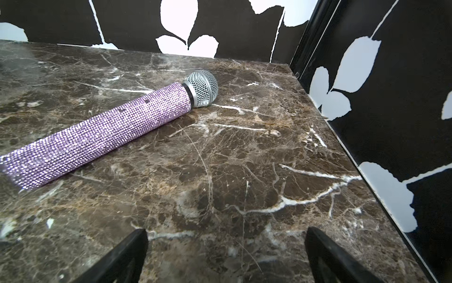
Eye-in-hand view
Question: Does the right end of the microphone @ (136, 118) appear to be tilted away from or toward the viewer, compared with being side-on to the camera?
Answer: away

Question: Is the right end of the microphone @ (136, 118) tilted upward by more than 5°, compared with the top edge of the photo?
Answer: yep

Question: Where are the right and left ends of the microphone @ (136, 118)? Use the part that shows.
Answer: (216, 79) and (10, 180)

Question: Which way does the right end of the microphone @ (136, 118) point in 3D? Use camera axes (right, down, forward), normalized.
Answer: (0.73, -0.50, 0.47)

